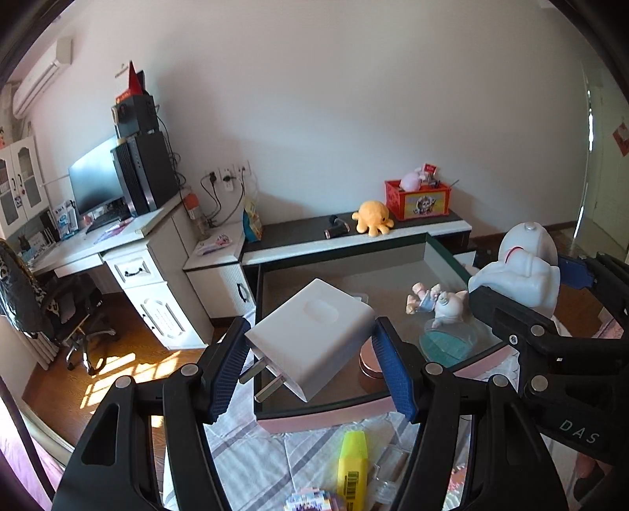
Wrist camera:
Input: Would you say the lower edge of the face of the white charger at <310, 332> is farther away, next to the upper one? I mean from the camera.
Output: No
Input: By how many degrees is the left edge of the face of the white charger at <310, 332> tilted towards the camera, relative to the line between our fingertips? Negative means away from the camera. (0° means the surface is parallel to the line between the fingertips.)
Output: -4
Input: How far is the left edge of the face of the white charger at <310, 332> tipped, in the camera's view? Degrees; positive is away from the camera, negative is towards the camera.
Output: 3
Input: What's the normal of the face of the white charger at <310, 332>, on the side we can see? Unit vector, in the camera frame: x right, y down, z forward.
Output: [-0.04, -0.79, -0.61]
